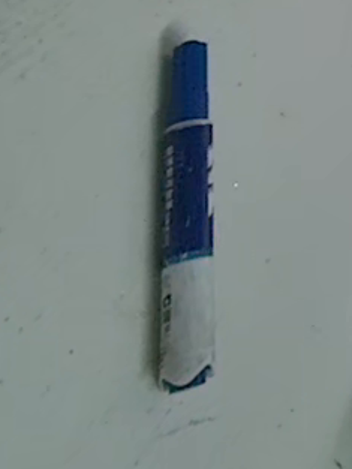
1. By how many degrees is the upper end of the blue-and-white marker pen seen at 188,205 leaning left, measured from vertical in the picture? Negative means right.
0
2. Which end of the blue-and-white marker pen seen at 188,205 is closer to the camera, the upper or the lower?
lower
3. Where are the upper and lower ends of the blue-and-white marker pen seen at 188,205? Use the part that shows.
188,39 and 187,388
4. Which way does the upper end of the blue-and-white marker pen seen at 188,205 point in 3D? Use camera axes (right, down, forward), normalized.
x=-0.11, y=-0.98, z=0.16
